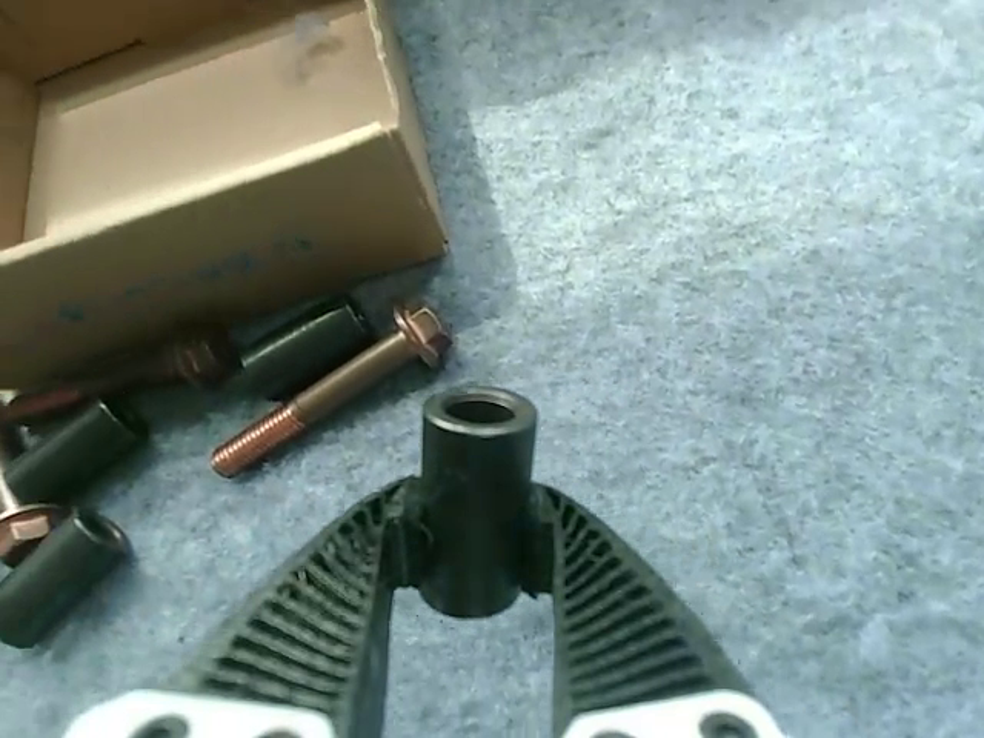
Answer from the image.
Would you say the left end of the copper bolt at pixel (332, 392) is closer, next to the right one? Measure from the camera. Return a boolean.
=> False
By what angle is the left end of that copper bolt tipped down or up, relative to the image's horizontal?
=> 33 deg down
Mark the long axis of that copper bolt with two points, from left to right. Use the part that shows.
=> (213, 469) and (441, 321)
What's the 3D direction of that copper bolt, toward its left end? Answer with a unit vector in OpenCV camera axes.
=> (-0.84, 0.54, 0.07)
